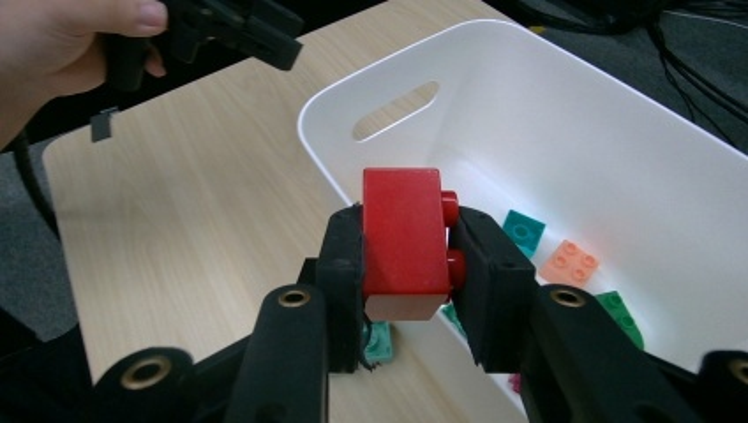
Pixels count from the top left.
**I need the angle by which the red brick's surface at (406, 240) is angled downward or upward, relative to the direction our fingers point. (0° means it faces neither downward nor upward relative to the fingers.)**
Upward by 45°.

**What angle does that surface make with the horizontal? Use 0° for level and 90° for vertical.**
7°.

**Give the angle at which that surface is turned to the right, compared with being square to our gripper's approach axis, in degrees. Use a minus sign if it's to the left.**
0

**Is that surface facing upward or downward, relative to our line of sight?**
Upward.

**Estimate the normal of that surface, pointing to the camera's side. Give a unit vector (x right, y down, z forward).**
(0.01, -0.45, -0.89)

